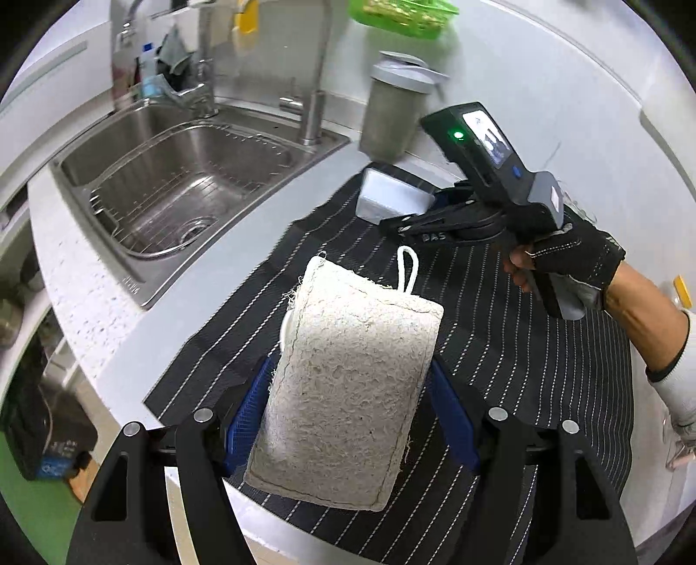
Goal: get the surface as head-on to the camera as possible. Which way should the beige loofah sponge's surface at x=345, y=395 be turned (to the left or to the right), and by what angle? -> Turn it 12° left.
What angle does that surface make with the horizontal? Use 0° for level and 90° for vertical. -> 17°.
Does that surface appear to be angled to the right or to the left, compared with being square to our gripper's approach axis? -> Right.
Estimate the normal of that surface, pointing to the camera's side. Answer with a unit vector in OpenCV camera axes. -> x=0.22, y=-0.29, z=-0.93
